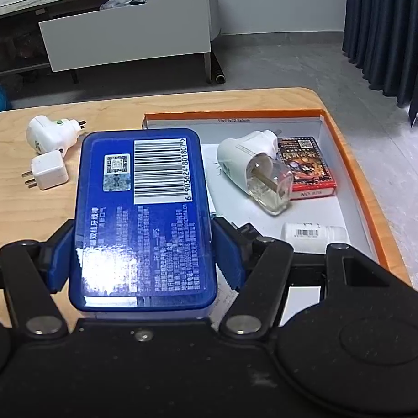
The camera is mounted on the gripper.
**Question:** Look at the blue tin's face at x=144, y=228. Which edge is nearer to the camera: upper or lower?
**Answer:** the lower edge

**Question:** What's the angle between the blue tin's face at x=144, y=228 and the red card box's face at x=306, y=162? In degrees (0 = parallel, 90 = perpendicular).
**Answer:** 15 degrees

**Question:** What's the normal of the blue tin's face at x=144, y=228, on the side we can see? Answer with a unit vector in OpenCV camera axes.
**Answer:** x=0.09, y=-0.45, z=-0.89

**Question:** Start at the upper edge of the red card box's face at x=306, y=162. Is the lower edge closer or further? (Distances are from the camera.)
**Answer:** closer

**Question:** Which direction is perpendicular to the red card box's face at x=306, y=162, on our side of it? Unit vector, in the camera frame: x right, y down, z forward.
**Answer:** x=0.00, y=-0.66, z=-0.75

